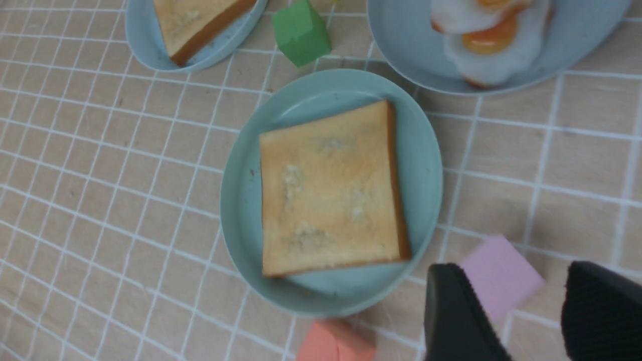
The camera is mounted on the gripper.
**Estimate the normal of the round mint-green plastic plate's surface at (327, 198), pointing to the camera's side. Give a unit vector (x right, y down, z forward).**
[-0.46, -0.26, -0.85]

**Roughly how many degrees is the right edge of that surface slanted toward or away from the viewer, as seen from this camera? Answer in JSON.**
{"direction": "toward", "degrees": 28}

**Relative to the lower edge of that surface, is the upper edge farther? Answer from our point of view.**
yes

